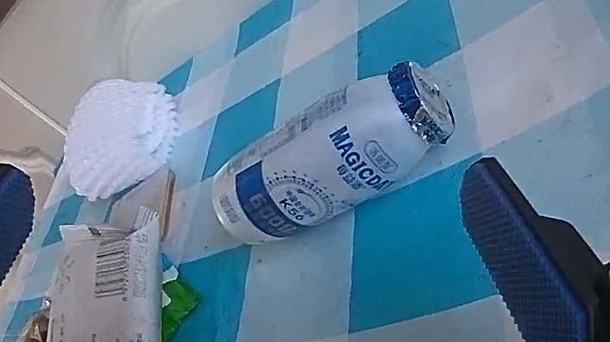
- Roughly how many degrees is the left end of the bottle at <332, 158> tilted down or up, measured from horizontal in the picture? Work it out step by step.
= Ends: left <219, 221>; right <442, 89>
Result: 31° down
